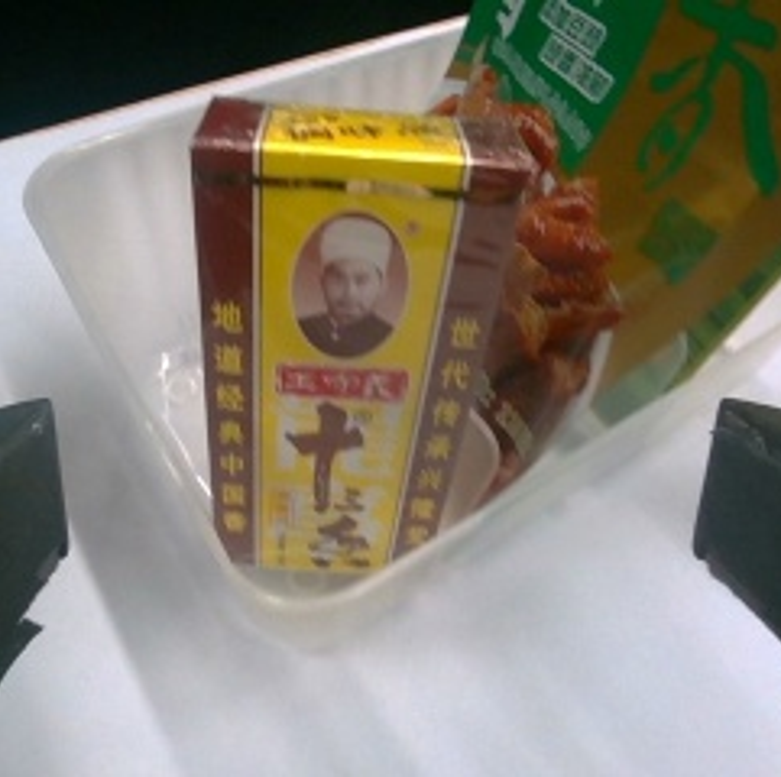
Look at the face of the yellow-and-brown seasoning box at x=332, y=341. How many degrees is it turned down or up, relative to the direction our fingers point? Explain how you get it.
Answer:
Normal (right, down, forward): (0.03, 0.64, -0.77)
Fingers: (-0.10, -0.31, 0.95)
Result: 22 degrees down
